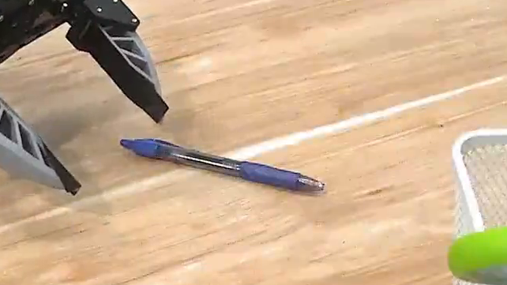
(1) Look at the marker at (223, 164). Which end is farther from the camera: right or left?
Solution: The left end
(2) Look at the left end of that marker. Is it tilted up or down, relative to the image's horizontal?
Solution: Up
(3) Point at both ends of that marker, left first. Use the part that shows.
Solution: (120, 140) and (324, 188)
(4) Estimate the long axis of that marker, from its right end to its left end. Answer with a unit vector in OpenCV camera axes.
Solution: (-0.92, -0.20, 0.35)
